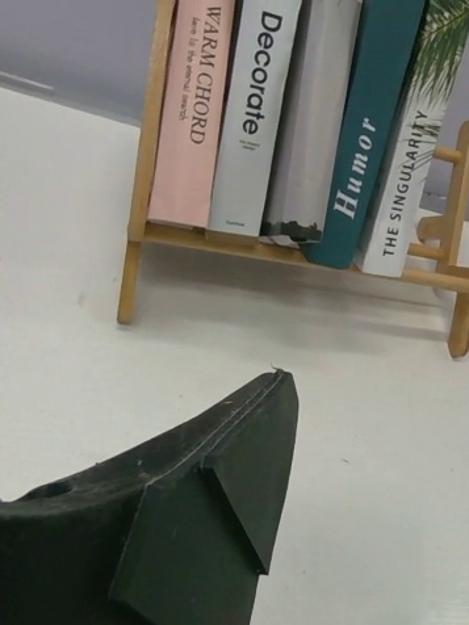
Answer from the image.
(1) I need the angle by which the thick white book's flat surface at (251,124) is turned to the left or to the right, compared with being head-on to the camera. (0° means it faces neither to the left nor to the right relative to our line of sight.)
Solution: To the right by 3°.
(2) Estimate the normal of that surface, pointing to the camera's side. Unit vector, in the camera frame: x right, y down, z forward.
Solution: (0.04, 0.41, -0.91)
